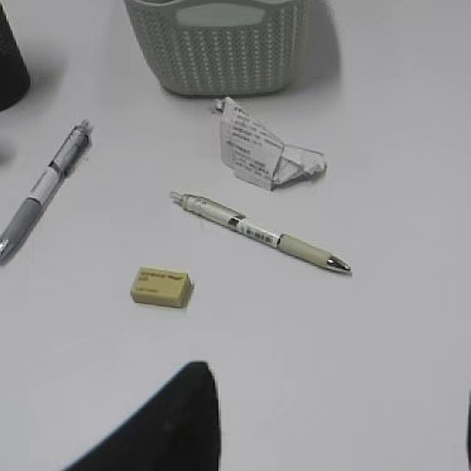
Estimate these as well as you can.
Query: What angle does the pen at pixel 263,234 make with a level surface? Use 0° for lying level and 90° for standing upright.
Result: 0°
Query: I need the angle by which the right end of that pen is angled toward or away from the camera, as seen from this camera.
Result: toward by 23°
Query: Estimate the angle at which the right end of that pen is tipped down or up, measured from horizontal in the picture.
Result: down by 23°
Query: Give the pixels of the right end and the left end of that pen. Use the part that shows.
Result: 350,271 and 170,194
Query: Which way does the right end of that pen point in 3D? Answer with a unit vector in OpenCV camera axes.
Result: (0.83, 0.37, -0.42)
